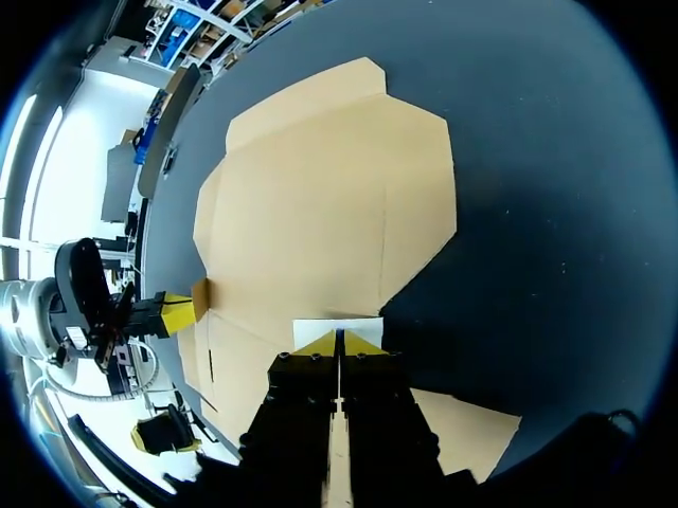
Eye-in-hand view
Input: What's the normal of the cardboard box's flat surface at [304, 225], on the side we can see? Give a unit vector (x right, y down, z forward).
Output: [-0.53, -0.08, -0.84]
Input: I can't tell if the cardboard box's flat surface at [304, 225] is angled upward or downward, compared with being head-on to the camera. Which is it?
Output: Up
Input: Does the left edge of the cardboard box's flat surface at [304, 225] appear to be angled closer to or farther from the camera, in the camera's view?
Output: Farther
